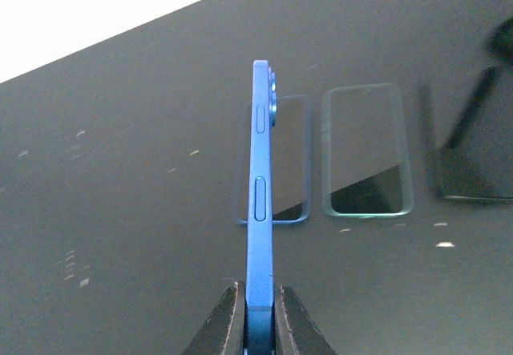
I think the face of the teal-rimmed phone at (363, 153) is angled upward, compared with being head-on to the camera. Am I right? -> yes
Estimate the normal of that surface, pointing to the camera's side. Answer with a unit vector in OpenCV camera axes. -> (-0.21, -0.47, -0.85)
